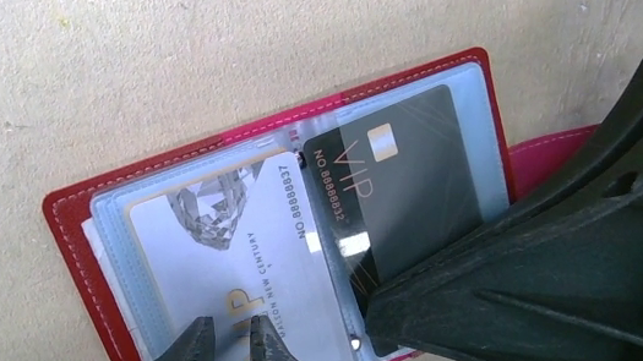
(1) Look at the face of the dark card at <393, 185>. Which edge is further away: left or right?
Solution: The right edge
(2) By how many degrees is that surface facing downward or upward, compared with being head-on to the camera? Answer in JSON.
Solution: {"direction": "down", "degrees": 5}
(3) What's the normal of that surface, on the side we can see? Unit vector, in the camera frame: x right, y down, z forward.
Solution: [0.33, 0.07, -0.94]
